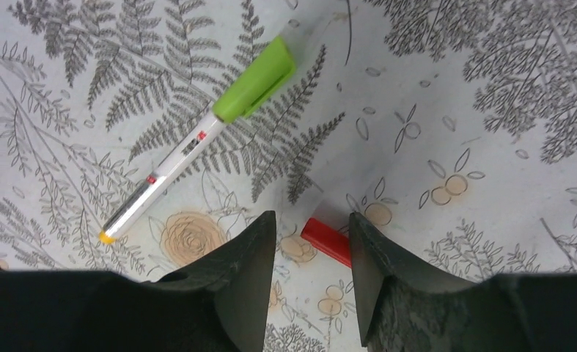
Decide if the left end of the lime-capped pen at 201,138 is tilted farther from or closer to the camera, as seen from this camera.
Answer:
farther from the camera
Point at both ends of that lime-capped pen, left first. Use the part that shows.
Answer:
100,240 and 292,48
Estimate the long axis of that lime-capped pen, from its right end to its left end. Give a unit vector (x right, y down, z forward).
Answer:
[-0.72, 0.59, 0.37]
